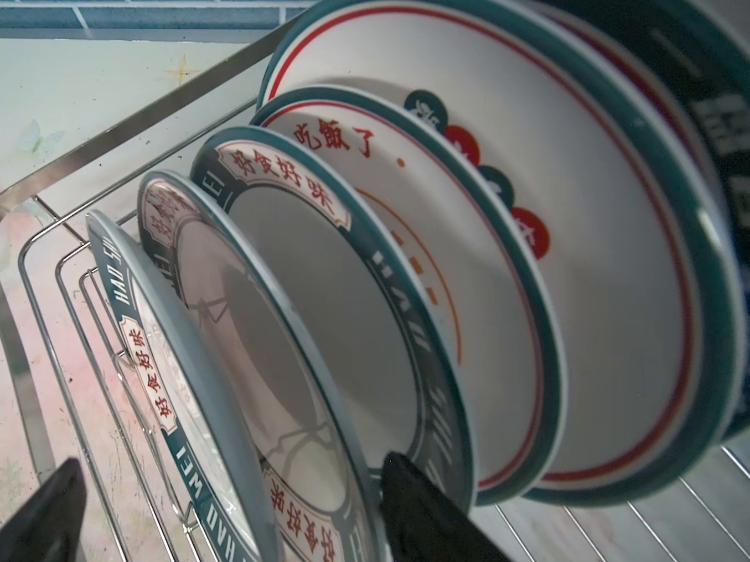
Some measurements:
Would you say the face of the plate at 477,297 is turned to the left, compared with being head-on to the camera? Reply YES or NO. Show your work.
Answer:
Normal (right, down, forward): x=-0.63, y=0.36, z=-0.69
Result: YES
